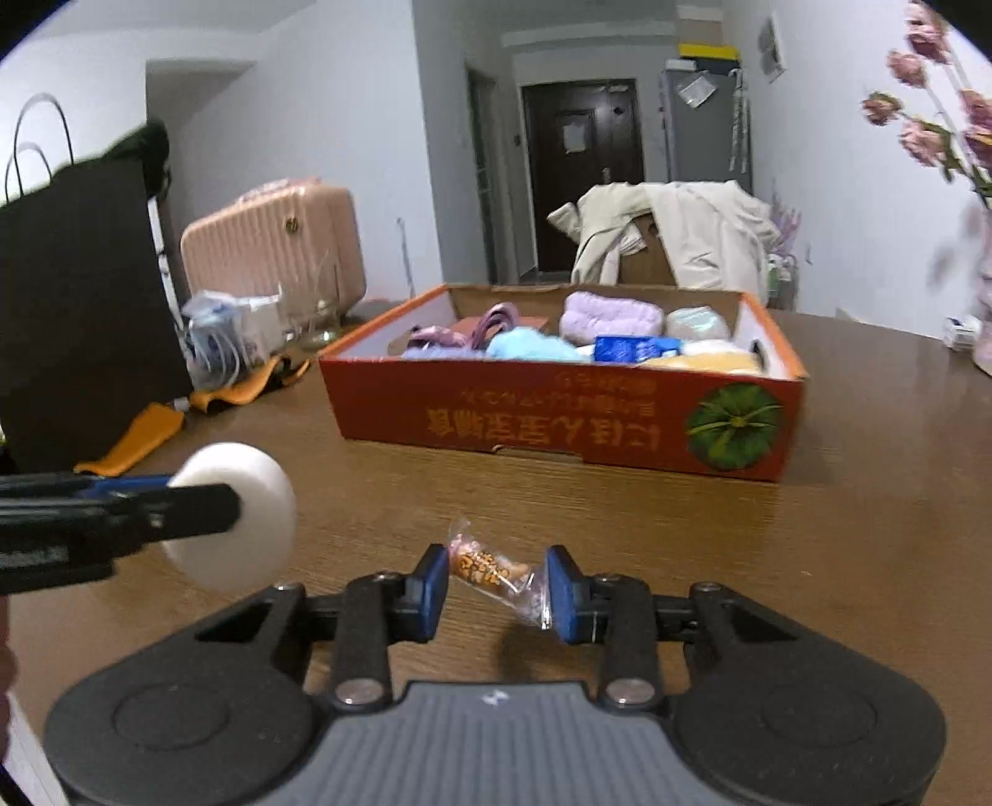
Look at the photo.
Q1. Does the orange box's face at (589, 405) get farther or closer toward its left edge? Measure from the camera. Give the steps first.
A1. Normal (right, down, forward): x=-0.33, y=0.48, z=-0.81
Result: farther

